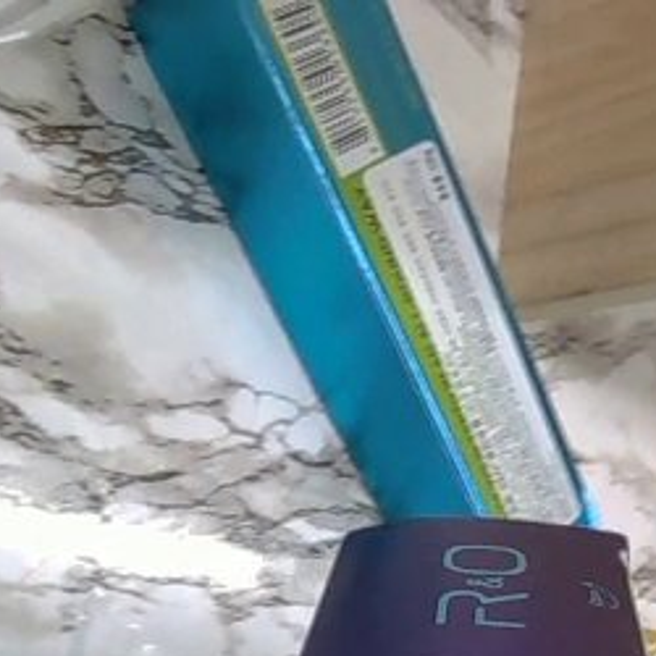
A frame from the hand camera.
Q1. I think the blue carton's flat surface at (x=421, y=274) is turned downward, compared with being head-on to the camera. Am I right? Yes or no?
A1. no

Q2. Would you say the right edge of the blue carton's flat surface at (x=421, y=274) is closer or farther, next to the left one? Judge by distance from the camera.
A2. farther

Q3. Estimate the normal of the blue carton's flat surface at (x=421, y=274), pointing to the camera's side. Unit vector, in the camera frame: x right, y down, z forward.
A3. (0.59, -0.15, -0.79)

